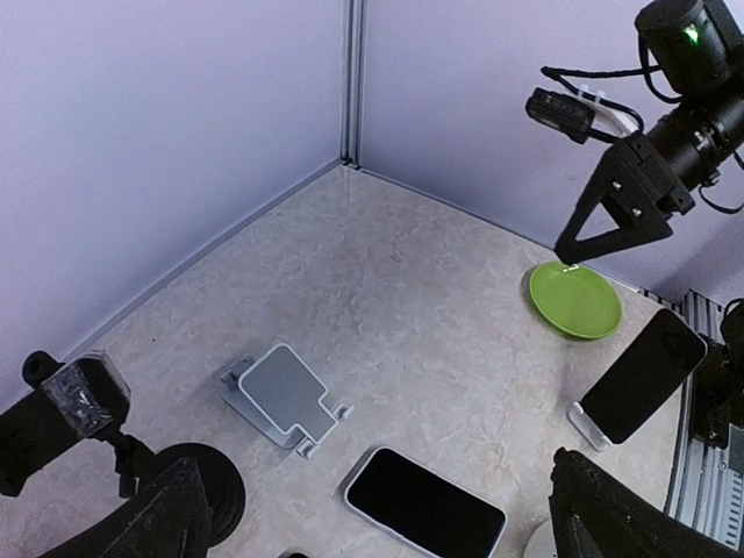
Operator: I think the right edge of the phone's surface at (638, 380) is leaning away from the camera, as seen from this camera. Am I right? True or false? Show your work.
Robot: Normal (right, down, forward): [-0.75, -0.07, -0.66]
Result: false
